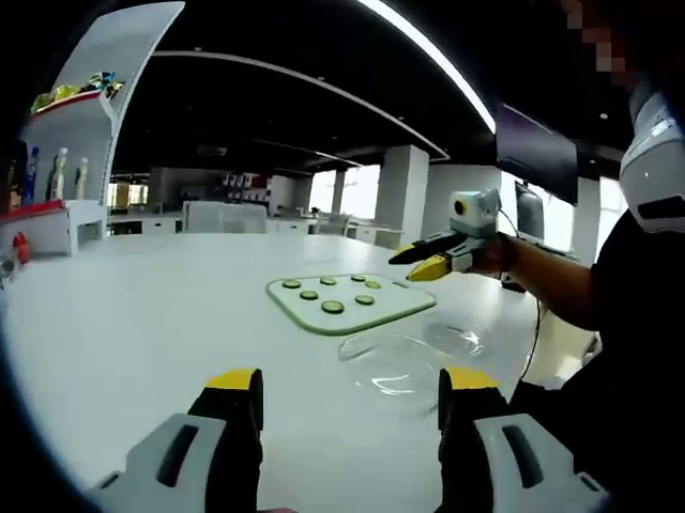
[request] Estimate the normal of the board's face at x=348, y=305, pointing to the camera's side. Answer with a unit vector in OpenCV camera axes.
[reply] x=0.13, y=-0.98, z=-0.18
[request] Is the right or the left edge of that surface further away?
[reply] Right.
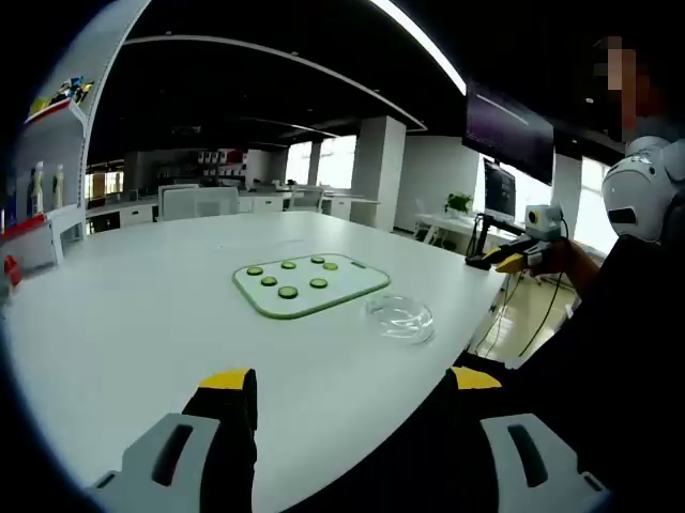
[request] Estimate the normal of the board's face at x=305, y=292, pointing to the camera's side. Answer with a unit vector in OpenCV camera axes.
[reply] x=0.11, y=-0.95, z=-0.30
